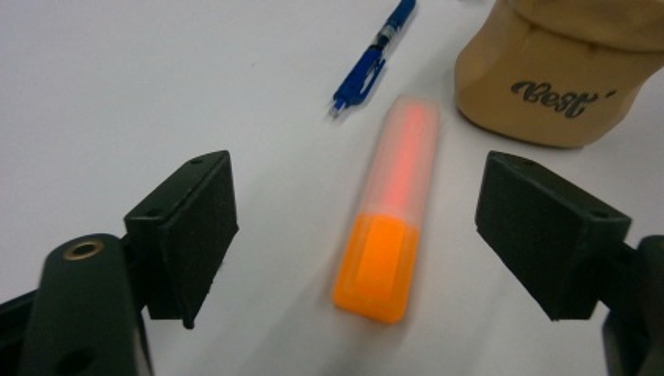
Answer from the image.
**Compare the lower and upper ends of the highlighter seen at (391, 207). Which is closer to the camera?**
lower

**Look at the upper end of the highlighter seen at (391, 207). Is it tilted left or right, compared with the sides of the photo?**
right

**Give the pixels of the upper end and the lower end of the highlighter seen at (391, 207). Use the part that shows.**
(417, 99) and (365, 316)

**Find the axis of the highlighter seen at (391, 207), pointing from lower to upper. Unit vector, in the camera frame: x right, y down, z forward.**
(0.29, -0.78, 0.55)

